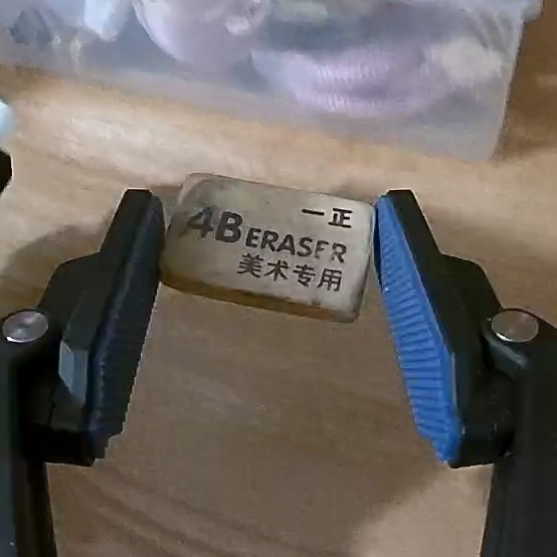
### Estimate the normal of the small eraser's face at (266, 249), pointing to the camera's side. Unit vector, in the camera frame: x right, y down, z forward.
(-0.07, -0.30, -0.95)

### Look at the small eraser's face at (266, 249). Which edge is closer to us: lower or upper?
Lower

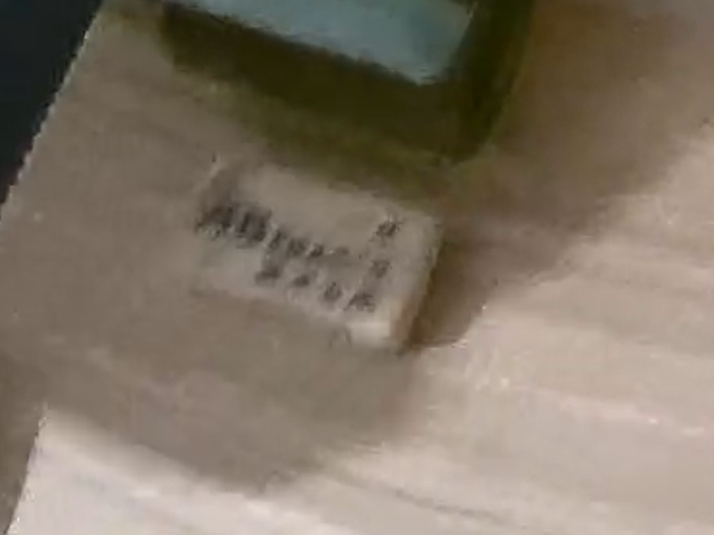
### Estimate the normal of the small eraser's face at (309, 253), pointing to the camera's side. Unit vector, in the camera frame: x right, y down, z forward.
(-0.17, -0.29, -0.94)

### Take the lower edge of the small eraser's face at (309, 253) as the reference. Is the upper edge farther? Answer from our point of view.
Yes

